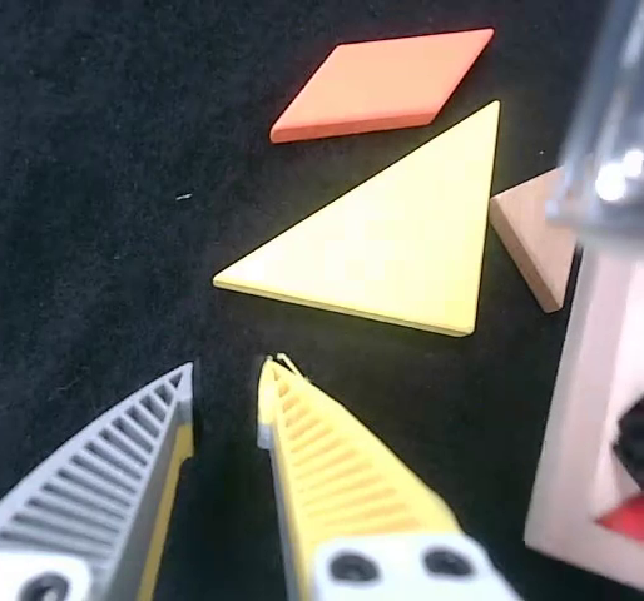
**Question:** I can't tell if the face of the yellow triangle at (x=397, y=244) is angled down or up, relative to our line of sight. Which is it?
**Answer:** Up.

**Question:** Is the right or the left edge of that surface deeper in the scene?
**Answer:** Right.

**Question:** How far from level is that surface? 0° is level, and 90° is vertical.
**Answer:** 2 deg.

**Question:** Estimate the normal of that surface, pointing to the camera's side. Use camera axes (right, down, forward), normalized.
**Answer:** (0.19, -0.21, -0.96)

